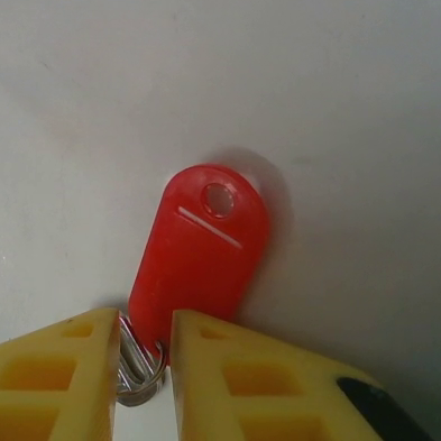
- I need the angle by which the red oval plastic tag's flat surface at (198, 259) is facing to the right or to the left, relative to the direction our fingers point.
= To the left by 37°
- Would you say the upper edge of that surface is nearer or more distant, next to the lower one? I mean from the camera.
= Nearer
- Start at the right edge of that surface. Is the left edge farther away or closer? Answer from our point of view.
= Farther away
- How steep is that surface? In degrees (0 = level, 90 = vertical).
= 6°
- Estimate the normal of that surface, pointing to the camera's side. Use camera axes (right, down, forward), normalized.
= x=-0.45, y=0.26, z=-0.85
